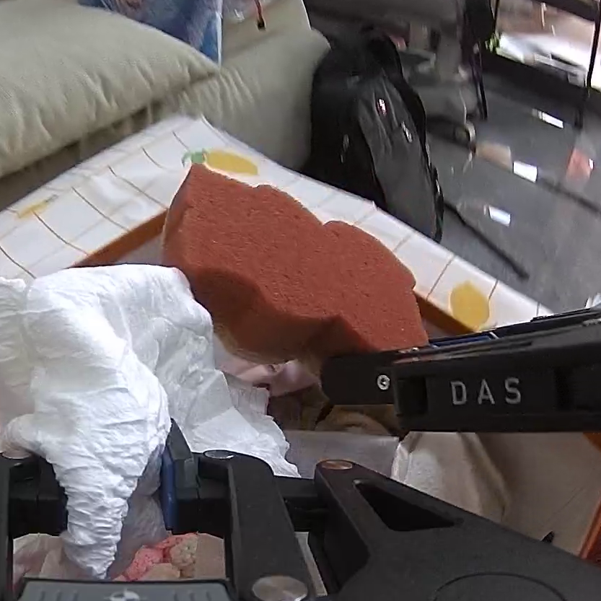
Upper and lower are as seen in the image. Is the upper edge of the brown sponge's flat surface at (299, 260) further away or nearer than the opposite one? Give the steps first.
Normal (right, down, forward): x=0.55, y=-0.52, z=-0.65
Result: Further away.
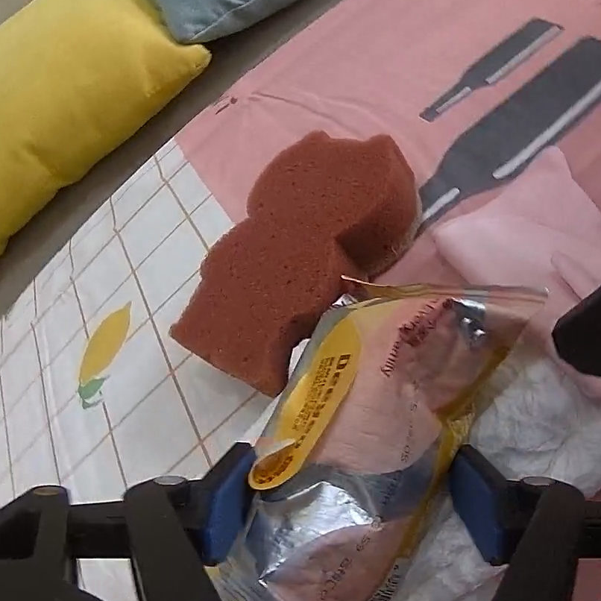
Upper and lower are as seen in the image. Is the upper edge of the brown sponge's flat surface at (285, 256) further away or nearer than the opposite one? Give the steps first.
Normal (right, down, forward): x=-0.51, y=-0.48, z=-0.72
Result: Further away.
